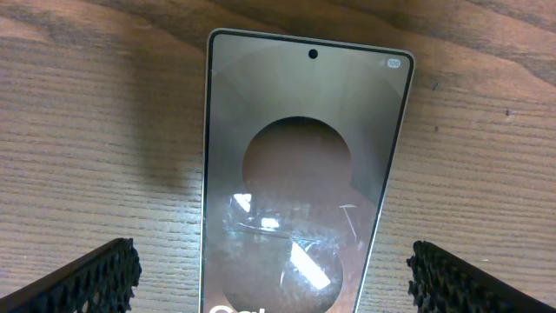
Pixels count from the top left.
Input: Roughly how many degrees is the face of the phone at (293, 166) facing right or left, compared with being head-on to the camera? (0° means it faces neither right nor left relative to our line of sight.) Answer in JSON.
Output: {"direction": "right", "degrees": 6}
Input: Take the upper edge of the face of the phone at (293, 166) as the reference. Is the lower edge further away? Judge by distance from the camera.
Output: yes
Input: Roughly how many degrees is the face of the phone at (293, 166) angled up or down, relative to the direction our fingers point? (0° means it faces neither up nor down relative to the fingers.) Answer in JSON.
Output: {"direction": "up", "degrees": 9}
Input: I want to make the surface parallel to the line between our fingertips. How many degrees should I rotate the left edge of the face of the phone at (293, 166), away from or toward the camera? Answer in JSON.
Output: {"turn": "away", "degrees": 4}
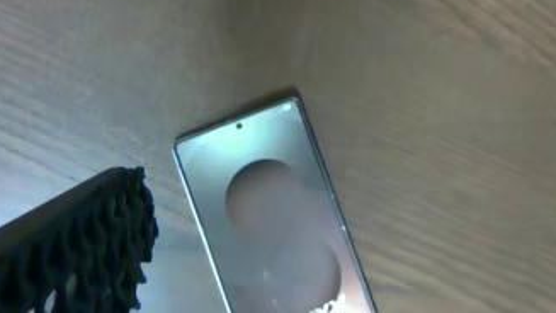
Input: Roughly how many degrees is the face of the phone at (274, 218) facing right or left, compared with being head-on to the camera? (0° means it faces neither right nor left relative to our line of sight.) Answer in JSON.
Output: {"direction": "right", "degrees": 10}
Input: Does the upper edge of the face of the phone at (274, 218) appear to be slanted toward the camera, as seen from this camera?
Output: yes
